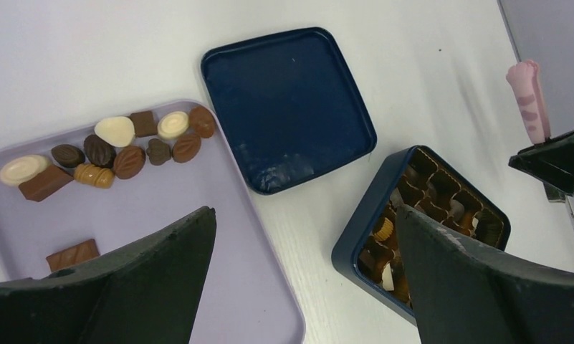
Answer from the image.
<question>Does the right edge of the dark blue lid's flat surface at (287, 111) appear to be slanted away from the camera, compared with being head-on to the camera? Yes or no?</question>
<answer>yes</answer>
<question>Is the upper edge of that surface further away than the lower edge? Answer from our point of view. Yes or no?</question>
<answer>yes</answer>
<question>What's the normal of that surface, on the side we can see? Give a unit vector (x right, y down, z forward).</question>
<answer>x=0.28, y=-0.17, z=-0.95</answer>
